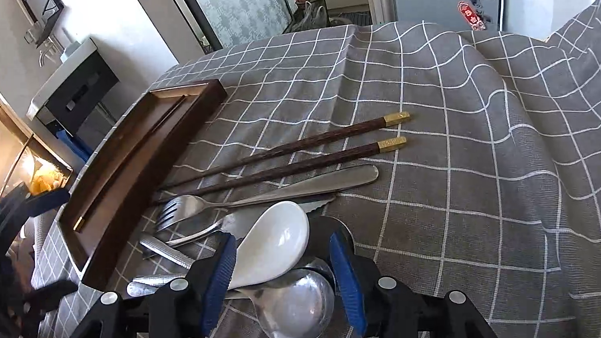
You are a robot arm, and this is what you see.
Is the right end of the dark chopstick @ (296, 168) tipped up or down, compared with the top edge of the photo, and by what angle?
14° up
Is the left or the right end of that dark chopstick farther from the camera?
left
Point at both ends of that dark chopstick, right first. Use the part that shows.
(406, 140) and (185, 195)
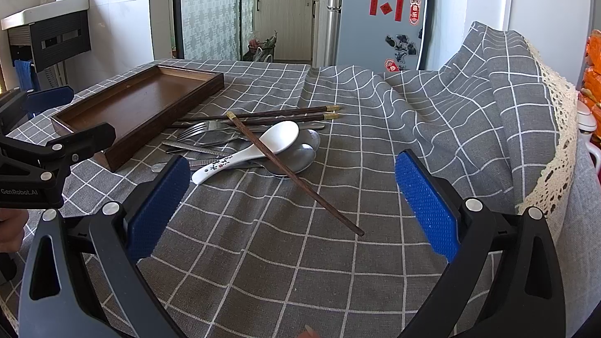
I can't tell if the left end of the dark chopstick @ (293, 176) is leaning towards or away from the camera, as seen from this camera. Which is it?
away
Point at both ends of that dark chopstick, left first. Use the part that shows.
(227, 112) and (363, 235)
